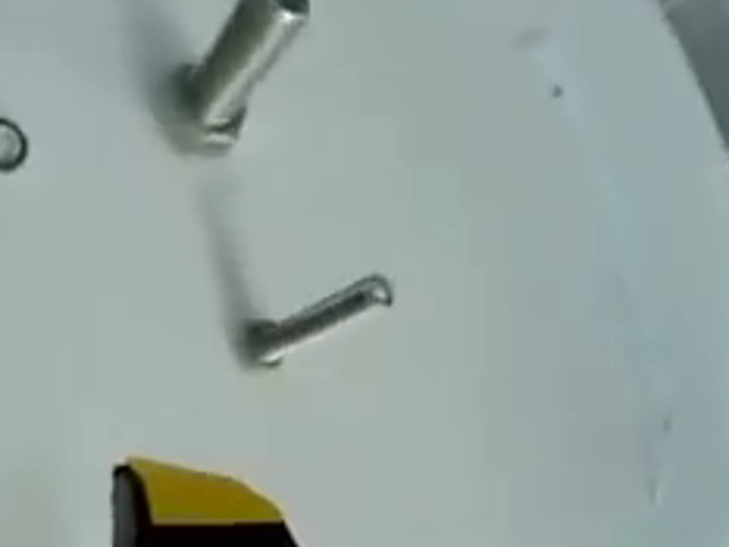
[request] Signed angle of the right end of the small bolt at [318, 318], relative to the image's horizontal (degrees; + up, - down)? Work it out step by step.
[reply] Ends: right [390, 281]; left [245, 351]
Result: 26
